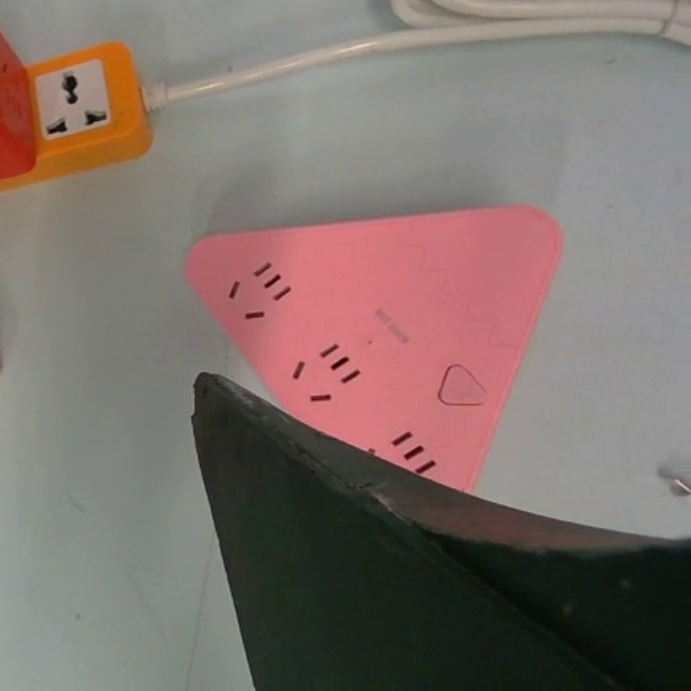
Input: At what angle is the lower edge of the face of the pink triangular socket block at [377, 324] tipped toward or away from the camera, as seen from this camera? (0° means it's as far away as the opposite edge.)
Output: 1 deg toward
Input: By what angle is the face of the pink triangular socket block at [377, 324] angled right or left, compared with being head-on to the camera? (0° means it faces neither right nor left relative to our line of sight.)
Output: 1 deg left
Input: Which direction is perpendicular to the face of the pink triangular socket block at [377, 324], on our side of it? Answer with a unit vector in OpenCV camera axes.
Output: (-0.06, 0.00, -1.00)
